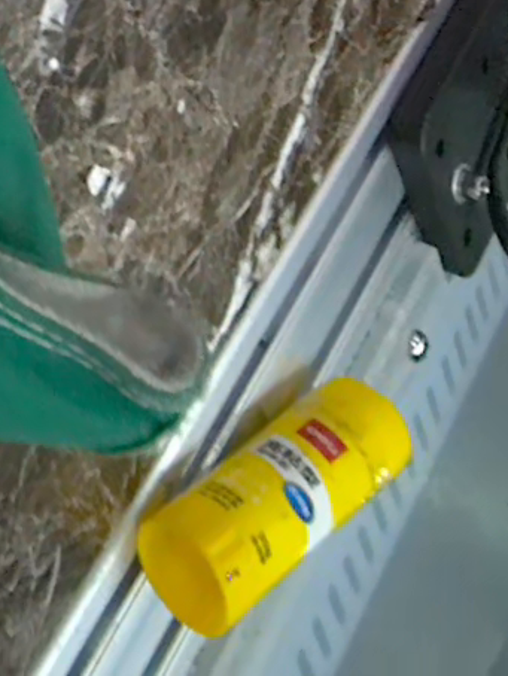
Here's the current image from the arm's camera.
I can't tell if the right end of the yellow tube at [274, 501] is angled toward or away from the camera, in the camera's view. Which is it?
away
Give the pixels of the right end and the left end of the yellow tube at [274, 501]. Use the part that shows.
[382, 395] and [166, 606]
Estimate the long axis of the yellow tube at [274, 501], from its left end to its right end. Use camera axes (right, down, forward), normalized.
[0.52, -0.43, 0.74]
